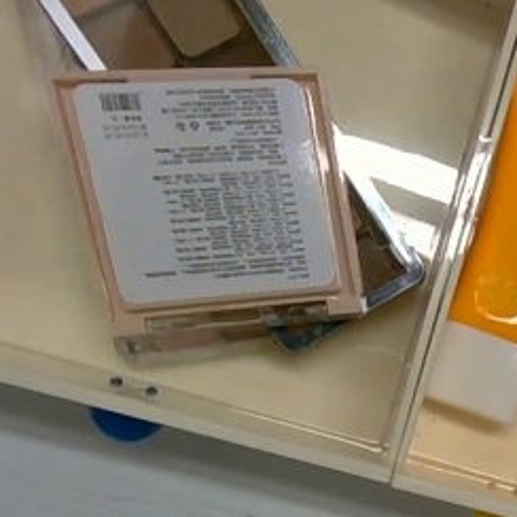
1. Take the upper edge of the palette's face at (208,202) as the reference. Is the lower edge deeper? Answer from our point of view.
no
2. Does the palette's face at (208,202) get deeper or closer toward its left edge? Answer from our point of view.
deeper
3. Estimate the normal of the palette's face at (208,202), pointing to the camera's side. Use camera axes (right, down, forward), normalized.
[-0.14, -0.12, -0.98]
